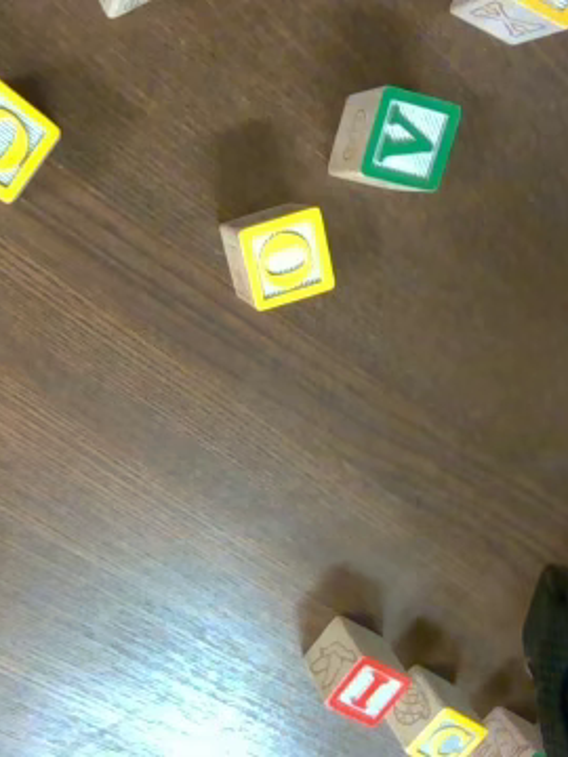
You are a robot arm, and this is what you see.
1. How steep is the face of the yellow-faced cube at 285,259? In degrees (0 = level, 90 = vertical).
0 deg
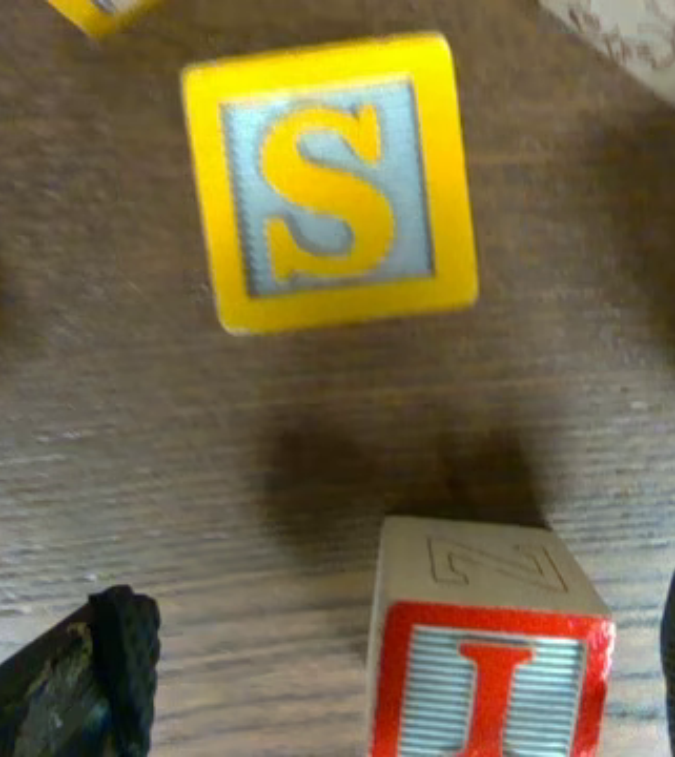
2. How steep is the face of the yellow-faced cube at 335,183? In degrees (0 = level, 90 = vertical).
1 deg
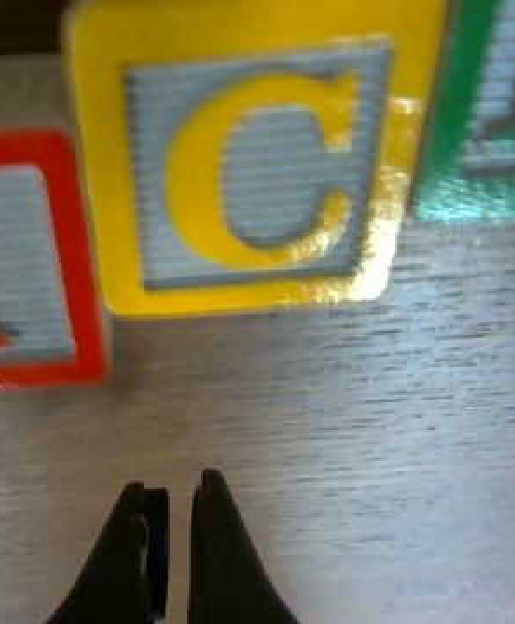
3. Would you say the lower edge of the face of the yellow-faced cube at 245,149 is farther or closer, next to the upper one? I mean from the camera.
farther
